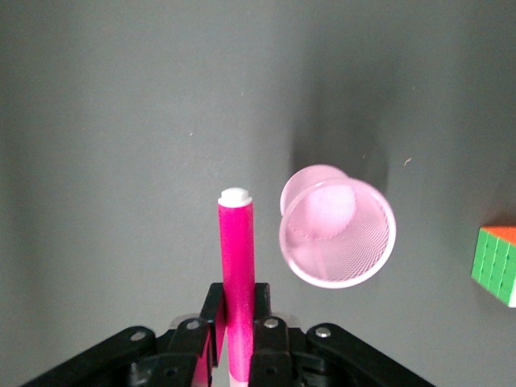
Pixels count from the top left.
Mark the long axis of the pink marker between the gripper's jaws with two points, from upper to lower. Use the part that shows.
column 237, row 188 and column 241, row 386
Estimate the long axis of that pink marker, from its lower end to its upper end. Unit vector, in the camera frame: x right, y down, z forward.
(-0.01, -0.99, -0.16)
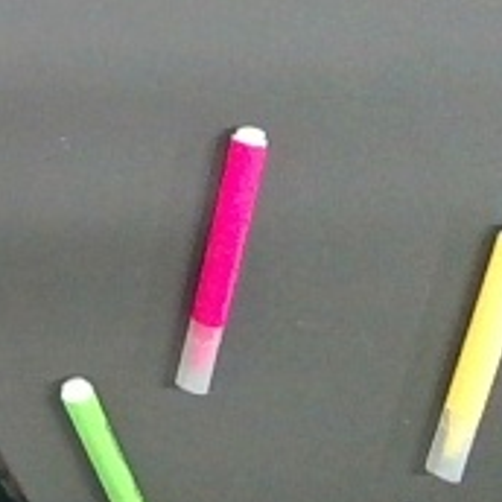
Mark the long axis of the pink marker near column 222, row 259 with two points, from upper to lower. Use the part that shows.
column 253, row 127 and column 190, row 392
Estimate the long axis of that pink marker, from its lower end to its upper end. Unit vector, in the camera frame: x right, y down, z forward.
(0.23, -0.92, -0.32)
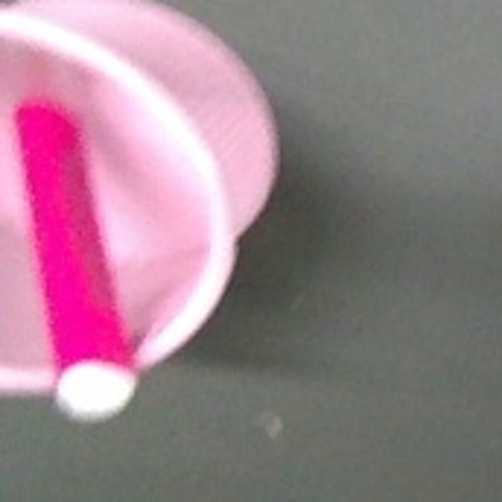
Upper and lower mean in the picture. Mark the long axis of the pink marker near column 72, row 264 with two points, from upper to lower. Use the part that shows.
column 42, row 101 and column 101, row 419
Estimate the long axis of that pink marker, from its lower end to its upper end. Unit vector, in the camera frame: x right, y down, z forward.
(-0.14, -0.70, 0.70)
